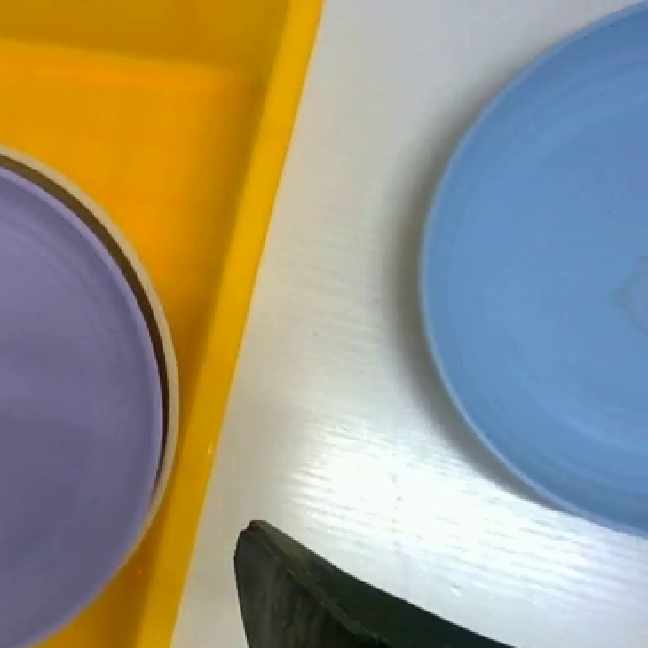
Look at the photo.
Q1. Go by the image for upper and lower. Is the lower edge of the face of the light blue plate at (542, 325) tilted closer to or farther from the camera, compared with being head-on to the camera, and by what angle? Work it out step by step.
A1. Normal (right, down, forward): (0.16, -0.13, -0.98)
Result: Closer by 7°

